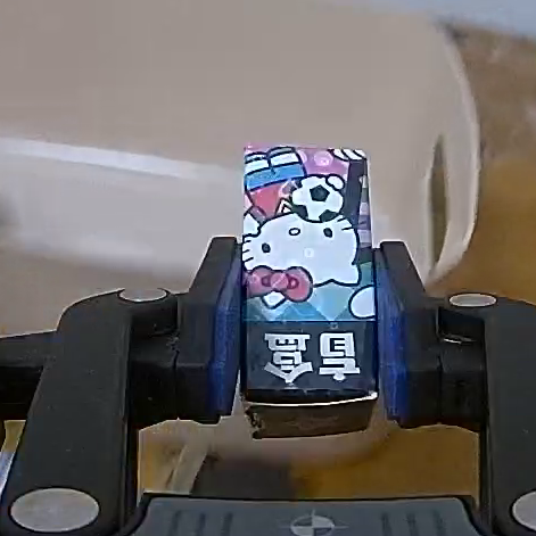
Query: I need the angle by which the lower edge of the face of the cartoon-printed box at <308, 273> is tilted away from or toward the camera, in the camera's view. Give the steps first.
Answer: Normal (right, down, forward): [-0.07, -0.56, -0.83]
Result: Toward by 33°
